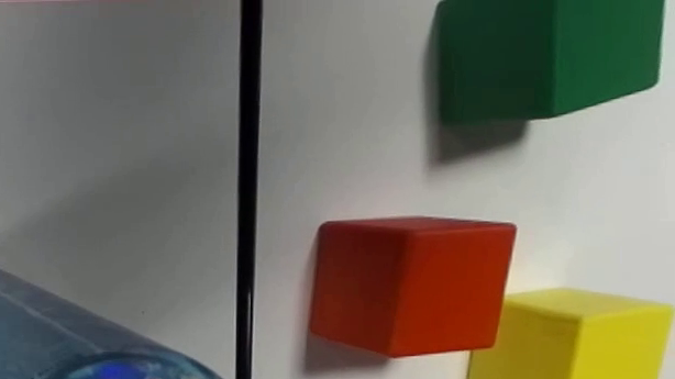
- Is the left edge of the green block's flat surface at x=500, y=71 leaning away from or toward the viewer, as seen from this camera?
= Away.
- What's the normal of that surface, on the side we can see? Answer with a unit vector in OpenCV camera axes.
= x=-0.75, y=0.17, z=-0.64
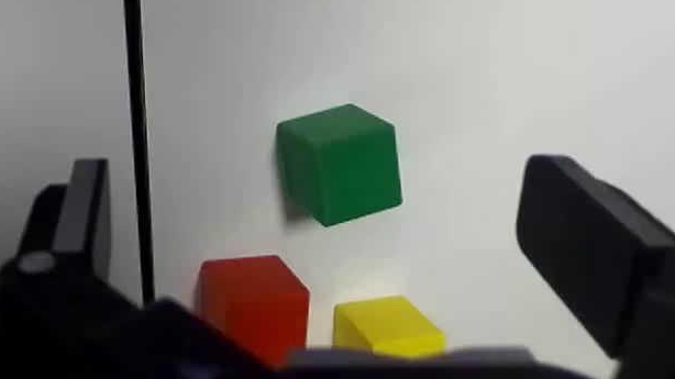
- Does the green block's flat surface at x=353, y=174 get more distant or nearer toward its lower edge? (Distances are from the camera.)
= More distant.
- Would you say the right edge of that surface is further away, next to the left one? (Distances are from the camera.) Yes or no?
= Yes.
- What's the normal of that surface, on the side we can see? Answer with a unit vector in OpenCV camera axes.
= x=0.41, y=0.34, z=-0.85
